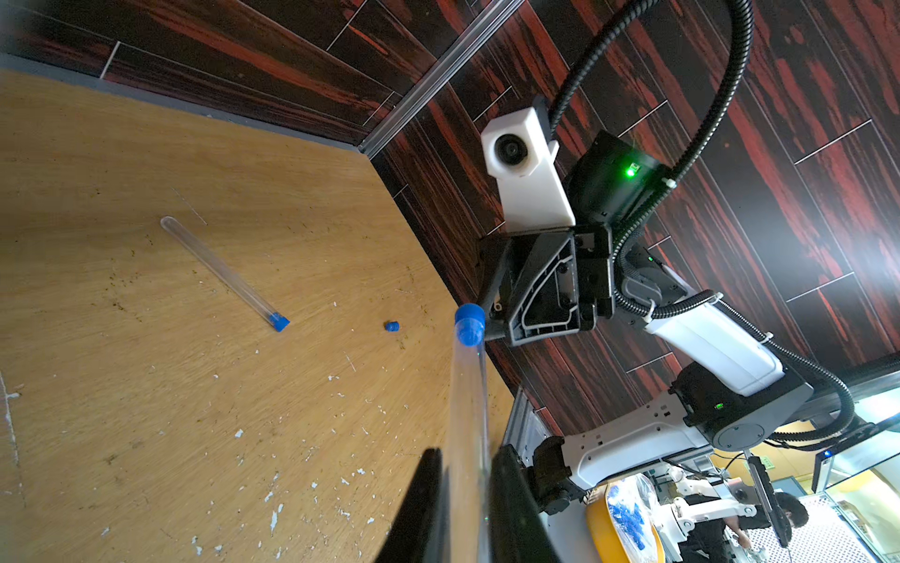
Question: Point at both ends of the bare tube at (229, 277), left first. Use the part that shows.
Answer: (163, 217) and (284, 327)

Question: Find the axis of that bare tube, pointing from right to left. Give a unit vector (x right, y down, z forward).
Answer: [-0.65, -0.72, -0.27]

